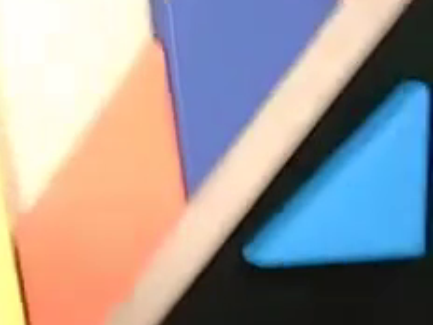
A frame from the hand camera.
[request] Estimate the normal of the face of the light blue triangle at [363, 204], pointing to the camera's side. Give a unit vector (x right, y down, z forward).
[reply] [0.34, 0.08, -0.94]
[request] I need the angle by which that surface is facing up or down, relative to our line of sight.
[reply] 8 degrees down
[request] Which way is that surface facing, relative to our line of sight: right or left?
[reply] Right
